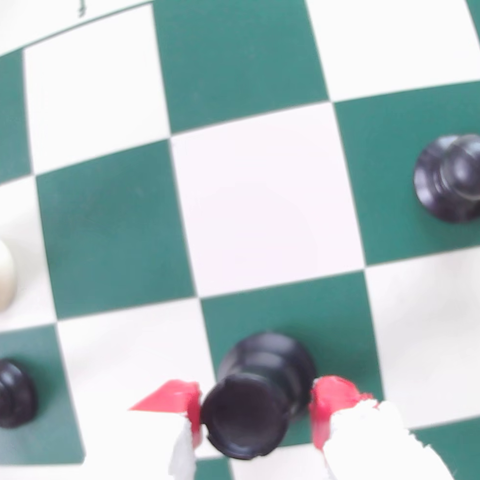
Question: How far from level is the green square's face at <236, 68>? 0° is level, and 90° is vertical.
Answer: 0°

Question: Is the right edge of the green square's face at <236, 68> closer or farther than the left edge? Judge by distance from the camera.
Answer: Closer

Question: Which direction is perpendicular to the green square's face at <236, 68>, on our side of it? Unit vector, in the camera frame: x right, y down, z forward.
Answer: (-0.20, -0.01, -0.98)

